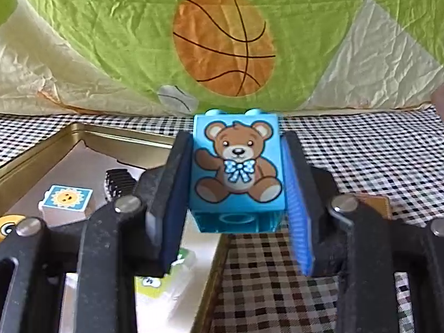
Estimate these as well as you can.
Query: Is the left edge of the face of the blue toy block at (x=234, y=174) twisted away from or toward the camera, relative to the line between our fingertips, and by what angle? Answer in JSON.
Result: {"direction": "away", "degrees": 3}
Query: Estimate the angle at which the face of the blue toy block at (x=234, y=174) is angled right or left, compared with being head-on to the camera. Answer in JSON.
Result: {"direction": "left", "degrees": 2}
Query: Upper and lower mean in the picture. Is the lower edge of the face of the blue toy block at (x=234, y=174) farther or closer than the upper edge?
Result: Closer
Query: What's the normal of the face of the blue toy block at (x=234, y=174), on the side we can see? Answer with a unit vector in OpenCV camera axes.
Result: x=-0.07, y=-0.25, z=-0.97
